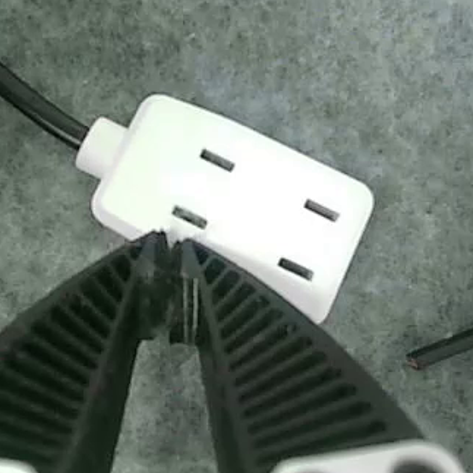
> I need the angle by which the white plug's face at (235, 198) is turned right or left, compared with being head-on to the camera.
4° right
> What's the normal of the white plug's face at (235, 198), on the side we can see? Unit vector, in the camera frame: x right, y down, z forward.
x=0.07, y=0.02, z=-1.00
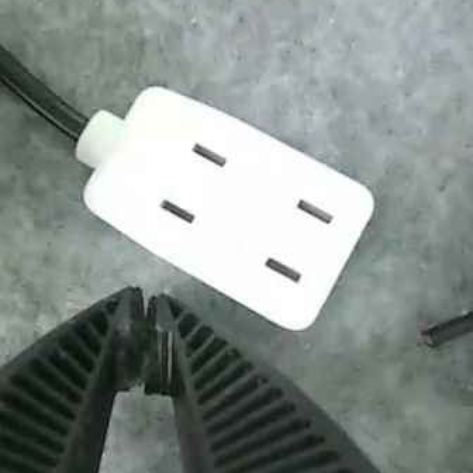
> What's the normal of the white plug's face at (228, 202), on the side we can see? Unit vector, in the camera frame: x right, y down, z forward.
x=0.04, y=0.03, z=-1.00
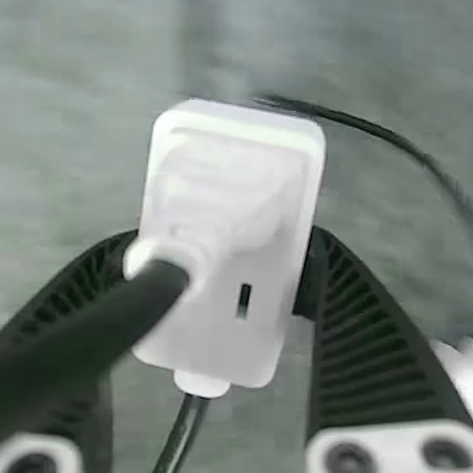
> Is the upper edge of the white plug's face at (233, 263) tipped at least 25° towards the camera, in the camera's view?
no
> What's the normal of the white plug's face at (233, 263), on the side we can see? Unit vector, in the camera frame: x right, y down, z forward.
x=-0.10, y=0.23, z=-0.97
